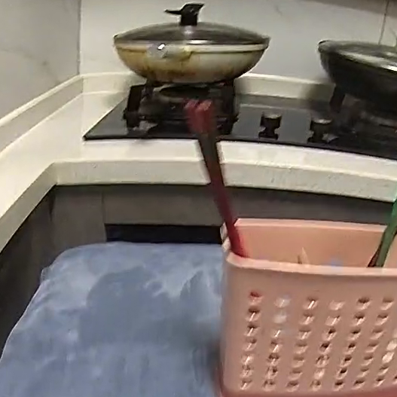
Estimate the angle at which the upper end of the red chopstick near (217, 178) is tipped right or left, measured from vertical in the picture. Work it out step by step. Ends: upper (195, 99); lower (238, 258)
Result: Left by 15 degrees.
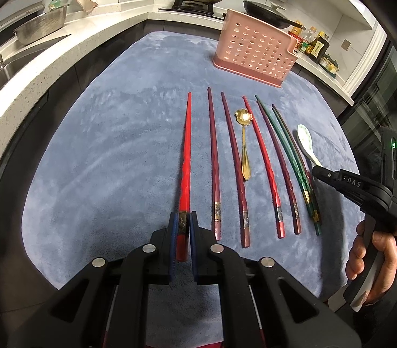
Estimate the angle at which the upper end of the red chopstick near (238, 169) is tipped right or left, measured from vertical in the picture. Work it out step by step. Ends: upper (221, 91); lower (245, 247)
Result: Left by 9 degrees.
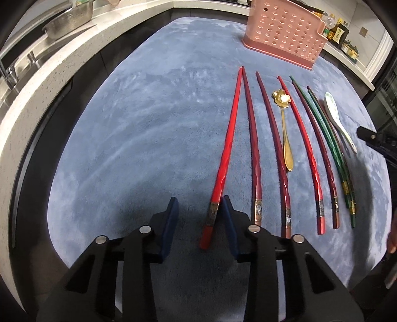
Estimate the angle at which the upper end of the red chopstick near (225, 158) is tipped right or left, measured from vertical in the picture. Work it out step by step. Ends: upper (240, 67); lower (202, 249)
Result: Right by 12 degrees.
